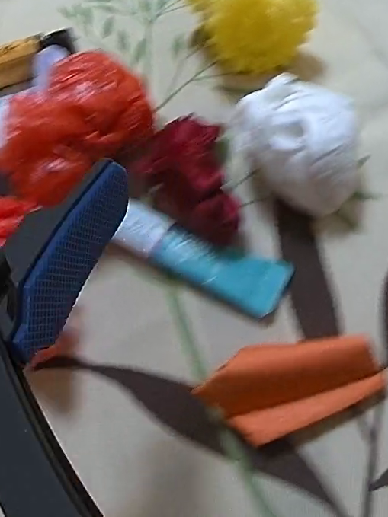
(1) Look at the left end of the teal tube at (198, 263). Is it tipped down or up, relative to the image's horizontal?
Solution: Up
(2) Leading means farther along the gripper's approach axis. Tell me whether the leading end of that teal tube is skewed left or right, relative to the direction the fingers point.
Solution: Left
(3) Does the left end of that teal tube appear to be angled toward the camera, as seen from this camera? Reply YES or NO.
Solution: NO
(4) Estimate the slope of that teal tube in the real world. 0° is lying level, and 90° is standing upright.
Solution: 6 deg
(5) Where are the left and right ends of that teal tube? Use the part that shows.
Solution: (118, 221) and (281, 300)
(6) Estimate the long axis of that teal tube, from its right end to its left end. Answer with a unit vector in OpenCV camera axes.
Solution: [-0.87, -0.43, 0.23]
